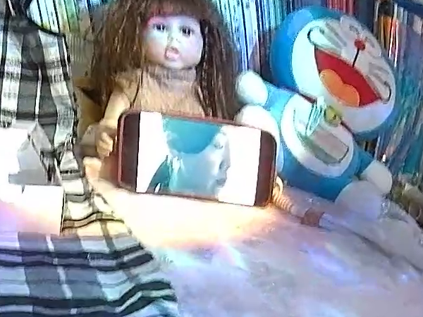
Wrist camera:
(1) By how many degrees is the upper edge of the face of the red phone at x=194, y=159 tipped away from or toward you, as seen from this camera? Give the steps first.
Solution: Normal (right, down, forward): x=0.39, y=0.06, z=-0.92
Result: toward by 4 degrees
